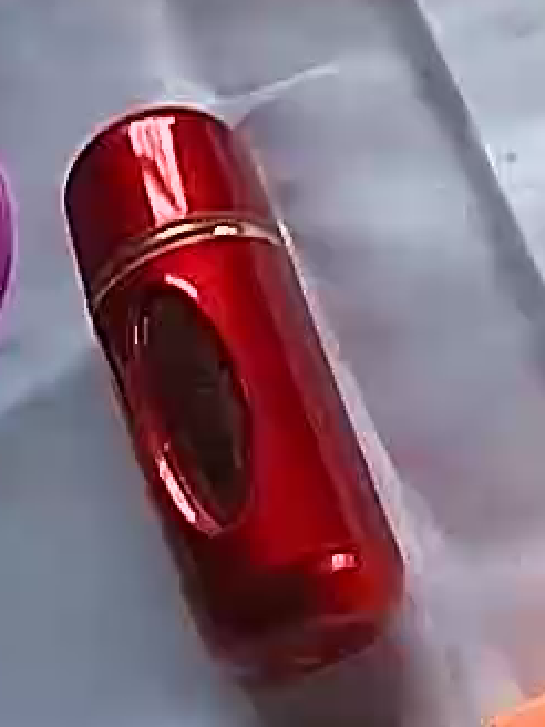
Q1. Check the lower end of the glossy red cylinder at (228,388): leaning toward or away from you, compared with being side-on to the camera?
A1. Toward.

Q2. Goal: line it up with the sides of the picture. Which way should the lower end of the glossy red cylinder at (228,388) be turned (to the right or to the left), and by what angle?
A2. Turn it left by 18 degrees.

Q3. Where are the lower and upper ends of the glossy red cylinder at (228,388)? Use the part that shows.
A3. (327,666) and (141,107)

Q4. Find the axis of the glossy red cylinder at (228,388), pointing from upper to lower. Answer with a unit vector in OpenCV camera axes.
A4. [0.30, 0.84, -0.45]

